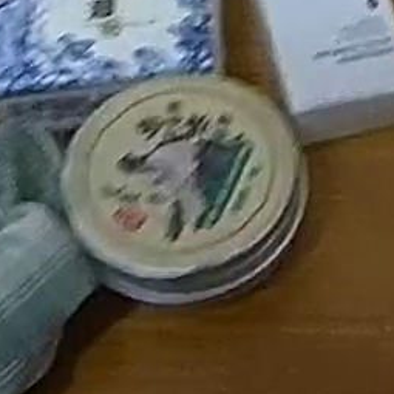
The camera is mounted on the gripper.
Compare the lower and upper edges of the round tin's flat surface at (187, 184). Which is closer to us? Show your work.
Normal (right, down, forward): [-0.16, -0.49, -0.86]
Result: the lower edge
